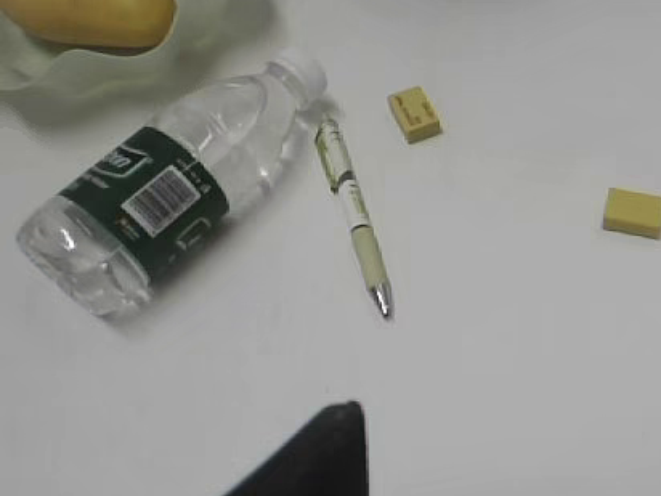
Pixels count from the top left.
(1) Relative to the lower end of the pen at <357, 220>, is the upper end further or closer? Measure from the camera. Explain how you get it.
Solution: Ends: upper <322, 119>; lower <390, 318>
Axis, lower to upper (right, down, forward): [-0.23, -0.75, 0.62]
Result: further
